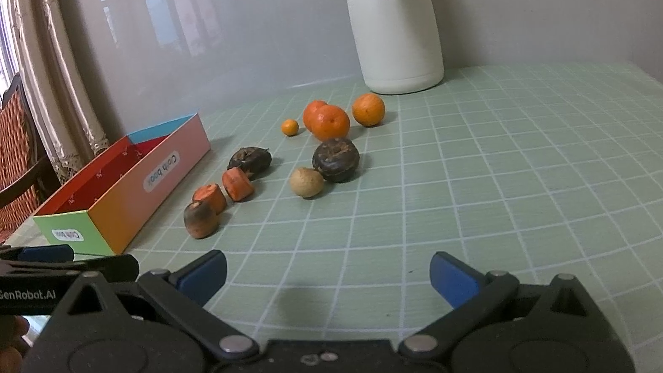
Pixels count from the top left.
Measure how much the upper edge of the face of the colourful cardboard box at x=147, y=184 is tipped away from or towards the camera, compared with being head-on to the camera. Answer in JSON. {"direction": "away", "degrees": 7}
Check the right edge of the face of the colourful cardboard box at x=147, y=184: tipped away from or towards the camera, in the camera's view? away
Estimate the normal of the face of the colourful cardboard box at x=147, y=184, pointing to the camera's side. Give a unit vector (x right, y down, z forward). (0.97, -0.09, -0.23)
